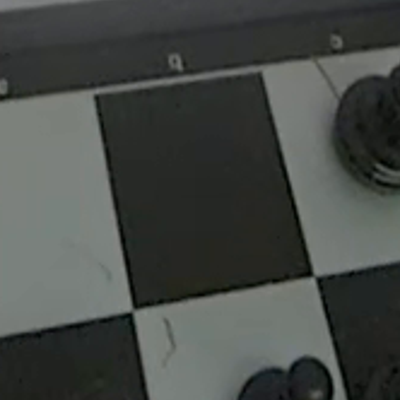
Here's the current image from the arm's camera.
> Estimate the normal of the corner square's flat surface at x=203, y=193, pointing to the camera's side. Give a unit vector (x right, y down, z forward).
[0.27, -0.36, -0.89]
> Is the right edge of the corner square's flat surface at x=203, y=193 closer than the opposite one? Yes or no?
No.
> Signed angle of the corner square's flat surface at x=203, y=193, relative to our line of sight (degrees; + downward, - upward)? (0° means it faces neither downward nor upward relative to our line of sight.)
-22
